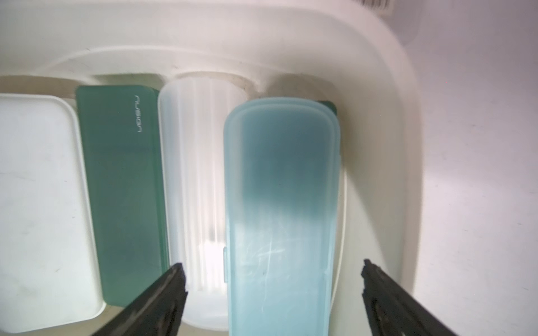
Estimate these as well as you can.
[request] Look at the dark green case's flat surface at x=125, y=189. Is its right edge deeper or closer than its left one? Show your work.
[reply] Normal (right, down, forward): [-0.09, 0.17, -0.98]
Result: Closer.
